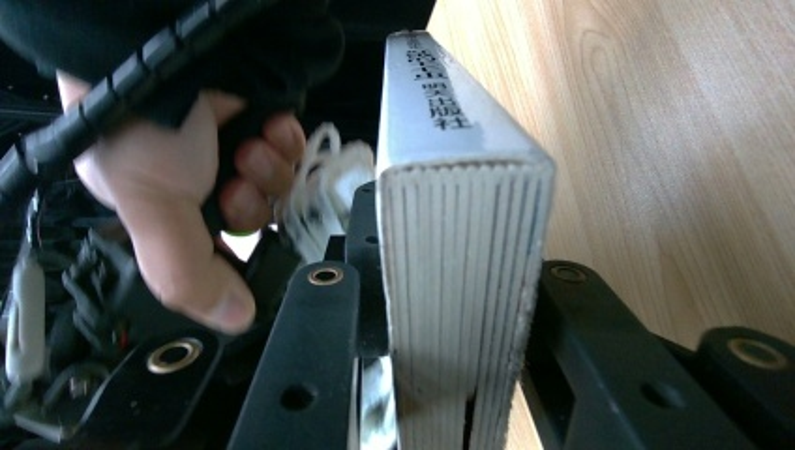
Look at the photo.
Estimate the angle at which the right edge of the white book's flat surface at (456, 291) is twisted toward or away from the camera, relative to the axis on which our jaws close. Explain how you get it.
Normal (right, down, forward): x=-0.02, y=0.47, z=-0.88
Line between the fingertips: x=1.00, y=0.00, z=0.00
Result: 1° toward the camera
